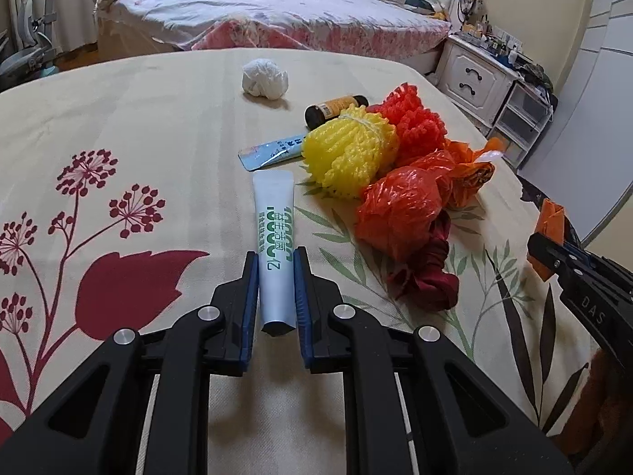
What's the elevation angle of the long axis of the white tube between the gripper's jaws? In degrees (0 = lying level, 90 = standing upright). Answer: 0 degrees
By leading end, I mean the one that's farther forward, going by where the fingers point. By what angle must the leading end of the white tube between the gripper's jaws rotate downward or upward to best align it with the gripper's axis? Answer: Turn it 33 degrees down
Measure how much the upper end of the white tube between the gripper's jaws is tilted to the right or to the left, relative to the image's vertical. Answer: 1 degree left
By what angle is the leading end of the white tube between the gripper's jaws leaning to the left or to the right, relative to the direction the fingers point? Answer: 1 degree left
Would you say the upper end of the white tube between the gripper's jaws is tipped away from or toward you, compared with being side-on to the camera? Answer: Away
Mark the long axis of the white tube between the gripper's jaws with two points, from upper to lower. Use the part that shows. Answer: x=274, y=170 and x=277, y=335
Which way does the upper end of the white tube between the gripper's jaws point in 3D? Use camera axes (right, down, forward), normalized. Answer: (-0.11, -0.85, 0.52)
